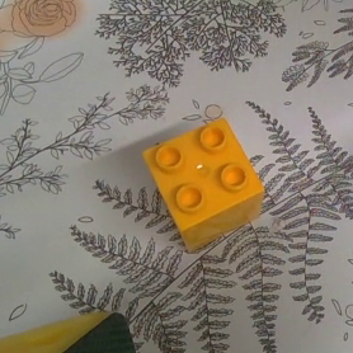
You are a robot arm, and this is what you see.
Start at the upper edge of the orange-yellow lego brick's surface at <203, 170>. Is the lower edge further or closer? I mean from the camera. closer
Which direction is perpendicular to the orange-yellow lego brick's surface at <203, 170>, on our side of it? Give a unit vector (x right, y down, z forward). x=-0.10, y=-0.30, z=-0.95
